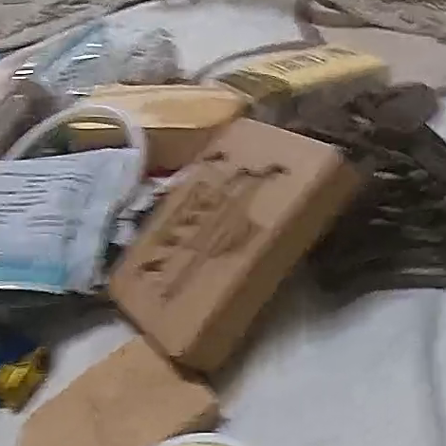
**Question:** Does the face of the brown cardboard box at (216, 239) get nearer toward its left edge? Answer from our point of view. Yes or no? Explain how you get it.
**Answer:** Normal (right, down, forward): [-0.61, -0.54, -0.58]
Result: no

